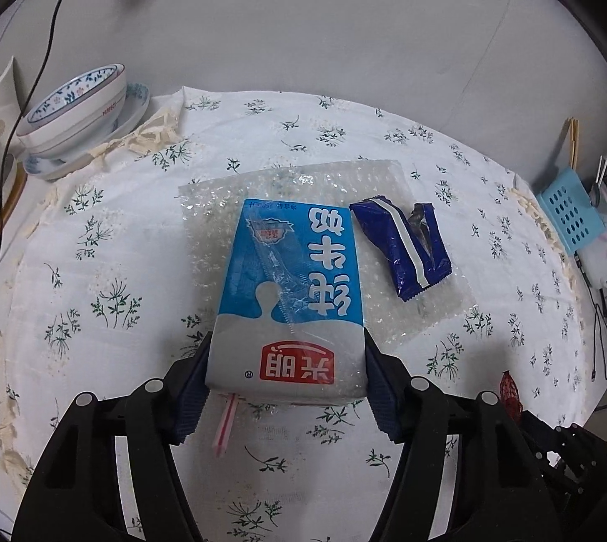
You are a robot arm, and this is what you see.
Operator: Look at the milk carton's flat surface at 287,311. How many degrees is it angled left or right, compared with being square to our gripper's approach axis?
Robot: 7° right
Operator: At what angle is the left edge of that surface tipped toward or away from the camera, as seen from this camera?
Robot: 6° toward the camera
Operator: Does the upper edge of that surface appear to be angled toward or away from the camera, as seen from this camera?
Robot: away from the camera
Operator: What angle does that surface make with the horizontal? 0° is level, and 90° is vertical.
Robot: 5°
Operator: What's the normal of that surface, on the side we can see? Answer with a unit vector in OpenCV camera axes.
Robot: (0.16, -0.48, -0.86)
